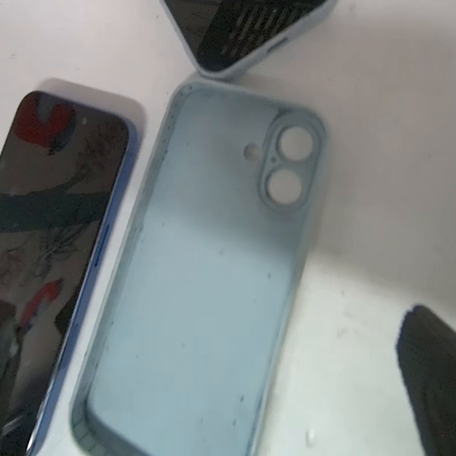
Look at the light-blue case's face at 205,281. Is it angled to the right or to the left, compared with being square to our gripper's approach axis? left
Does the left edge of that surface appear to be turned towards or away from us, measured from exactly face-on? away
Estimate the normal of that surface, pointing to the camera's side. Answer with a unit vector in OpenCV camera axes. (-0.25, 0.02, -0.97)
